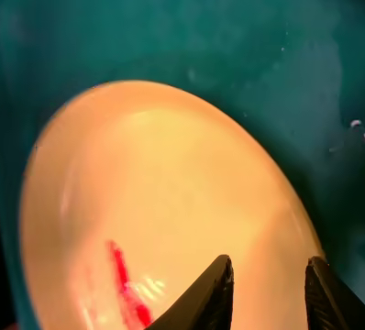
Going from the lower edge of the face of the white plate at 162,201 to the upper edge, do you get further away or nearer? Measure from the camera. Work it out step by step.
Normal (right, down, forward): [-0.62, 0.10, -0.78]
Result: Nearer

